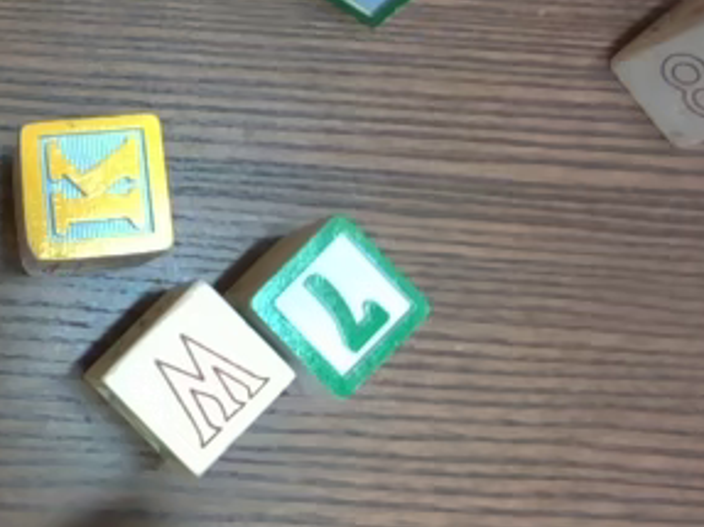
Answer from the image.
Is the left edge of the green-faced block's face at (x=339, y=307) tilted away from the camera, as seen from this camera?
No.
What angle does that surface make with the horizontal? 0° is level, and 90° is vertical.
1°.
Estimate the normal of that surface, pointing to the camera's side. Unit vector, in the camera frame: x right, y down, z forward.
[0.41, -0.11, -0.91]
